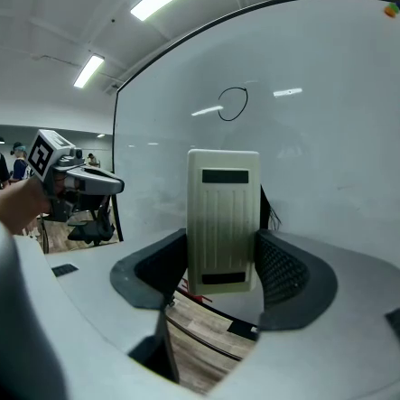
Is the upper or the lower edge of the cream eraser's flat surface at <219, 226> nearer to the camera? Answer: the upper edge
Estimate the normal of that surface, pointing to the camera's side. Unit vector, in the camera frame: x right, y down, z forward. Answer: x=-0.06, y=0.13, z=-0.99
